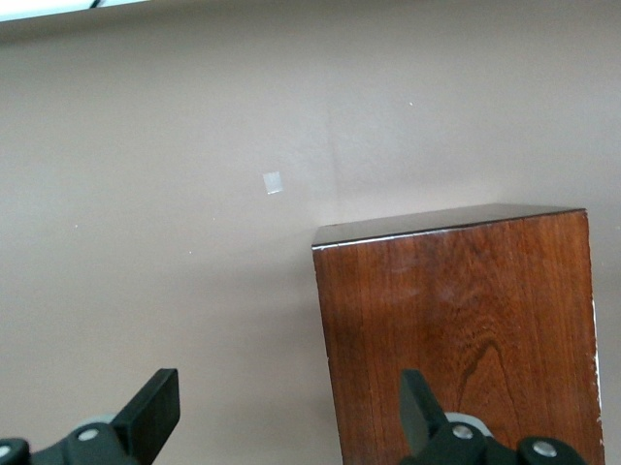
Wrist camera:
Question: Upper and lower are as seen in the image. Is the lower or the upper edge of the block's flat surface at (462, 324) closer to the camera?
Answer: Upper.

